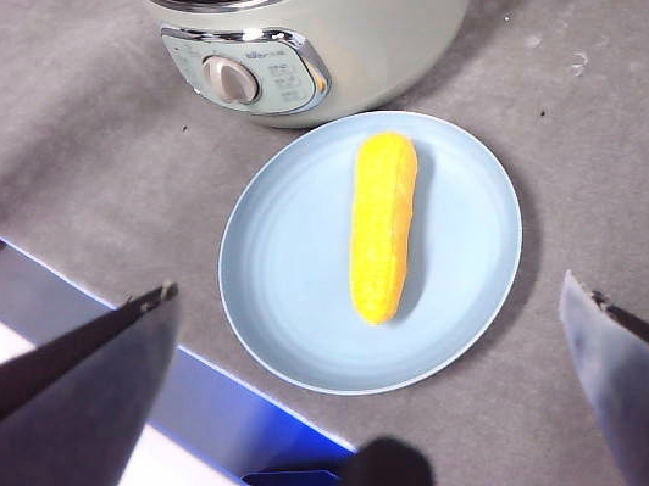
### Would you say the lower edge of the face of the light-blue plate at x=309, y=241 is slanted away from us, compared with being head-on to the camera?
no

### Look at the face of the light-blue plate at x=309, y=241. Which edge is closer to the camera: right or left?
right

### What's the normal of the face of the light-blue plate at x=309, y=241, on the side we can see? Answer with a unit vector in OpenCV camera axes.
(-0.33, -0.42, -0.85)

